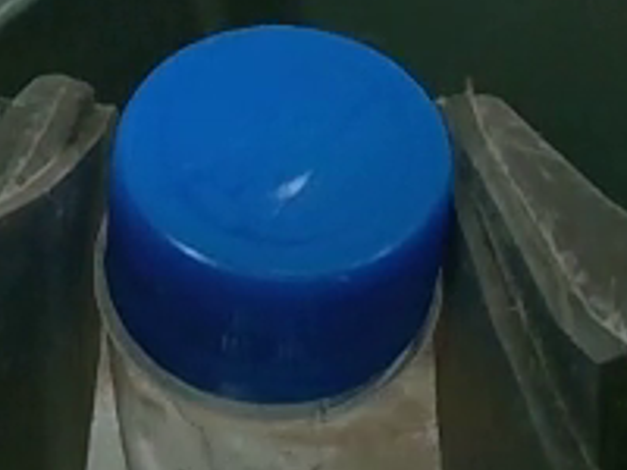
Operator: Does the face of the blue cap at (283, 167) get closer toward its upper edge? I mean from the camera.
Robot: no
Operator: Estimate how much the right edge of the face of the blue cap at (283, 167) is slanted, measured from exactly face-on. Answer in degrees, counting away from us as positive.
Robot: -1
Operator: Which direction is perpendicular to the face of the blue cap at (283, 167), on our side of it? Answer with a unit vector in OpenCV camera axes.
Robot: x=0.01, y=-0.61, z=-0.79
